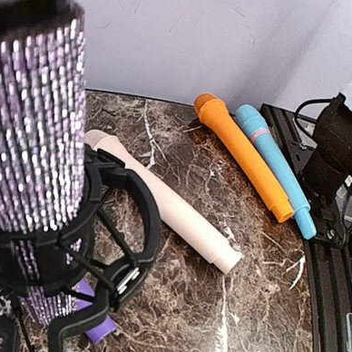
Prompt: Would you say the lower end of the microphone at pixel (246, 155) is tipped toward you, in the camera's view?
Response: Yes

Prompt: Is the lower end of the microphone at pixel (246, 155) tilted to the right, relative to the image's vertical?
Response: Yes

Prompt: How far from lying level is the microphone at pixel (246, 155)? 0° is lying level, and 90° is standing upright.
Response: 3 deg

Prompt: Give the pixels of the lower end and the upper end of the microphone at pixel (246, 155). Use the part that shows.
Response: (287, 219) and (198, 96)

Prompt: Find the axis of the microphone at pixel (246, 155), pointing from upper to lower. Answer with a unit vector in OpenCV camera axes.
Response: [0.43, 0.74, -0.52]

